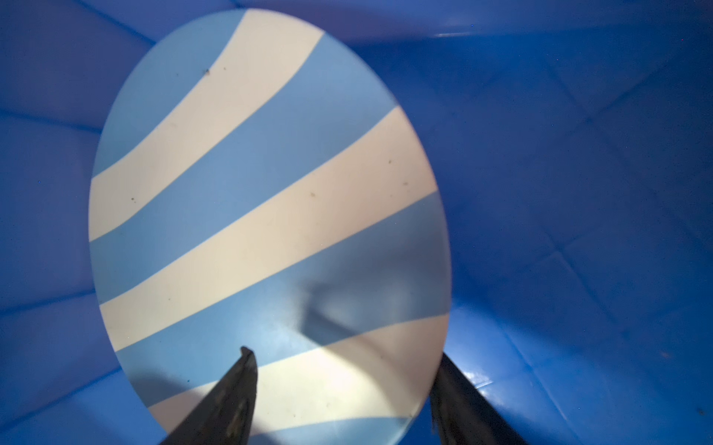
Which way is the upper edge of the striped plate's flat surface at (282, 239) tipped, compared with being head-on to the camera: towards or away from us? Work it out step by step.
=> Normal (right, down, forward): [-0.32, 0.11, -0.94]
Result: towards us
